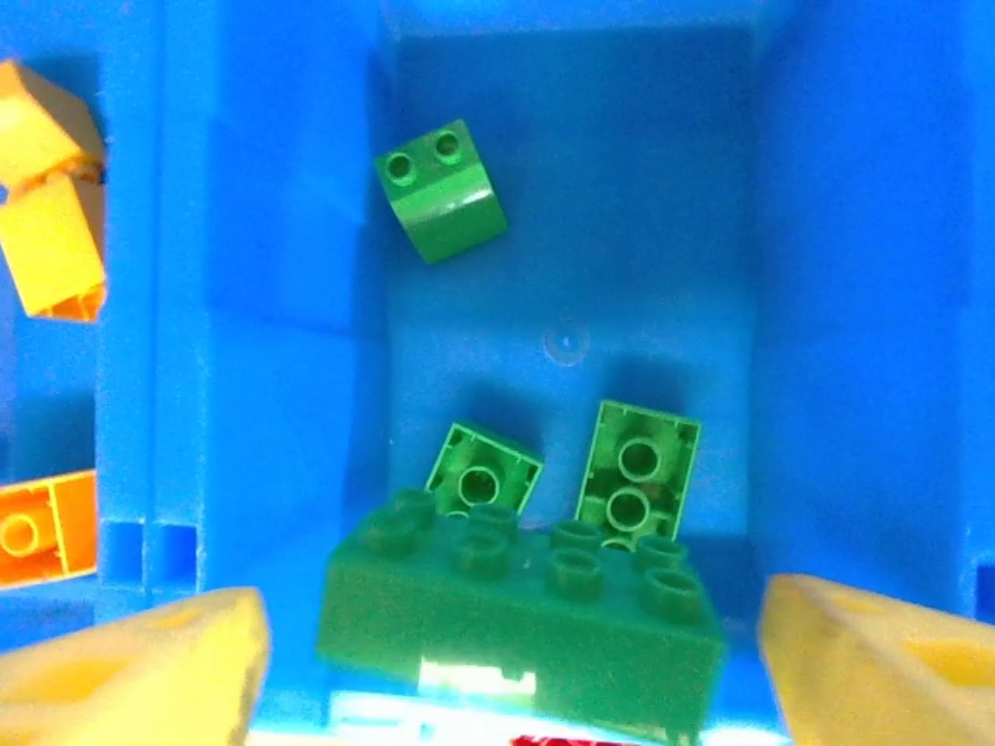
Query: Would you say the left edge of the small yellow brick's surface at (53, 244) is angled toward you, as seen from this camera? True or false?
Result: false
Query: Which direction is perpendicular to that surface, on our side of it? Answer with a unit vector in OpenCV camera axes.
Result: x=-0.09, y=-0.01, z=-1.00
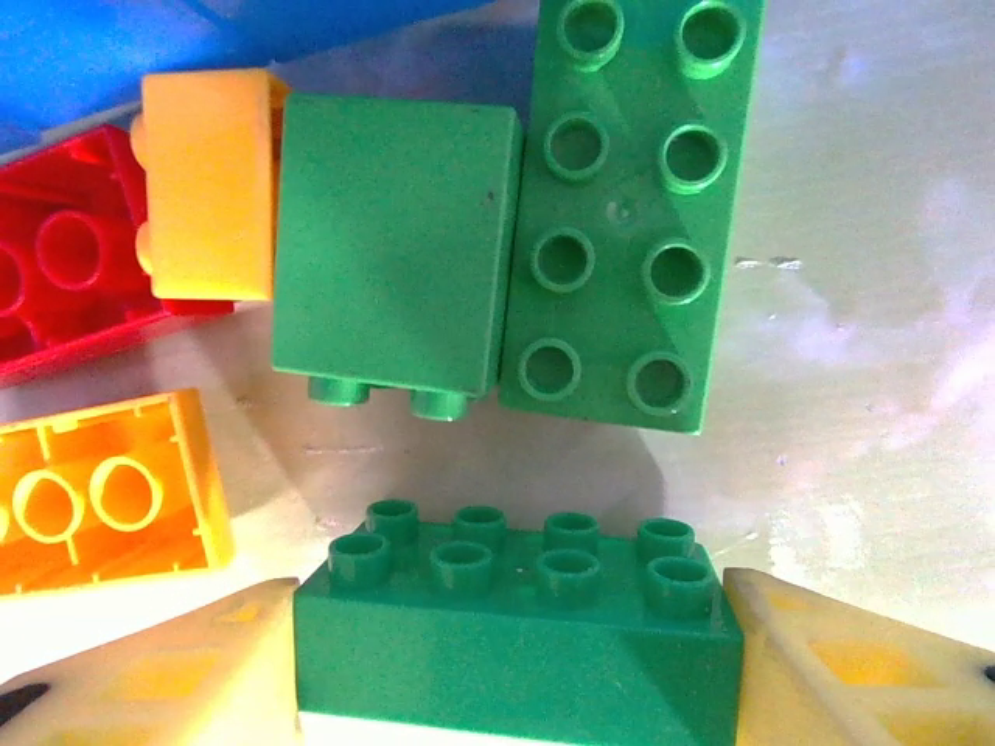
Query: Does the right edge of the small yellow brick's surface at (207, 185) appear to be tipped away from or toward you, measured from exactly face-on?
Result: toward
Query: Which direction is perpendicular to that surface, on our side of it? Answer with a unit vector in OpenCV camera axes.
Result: x=-0.14, y=0.13, z=-0.98
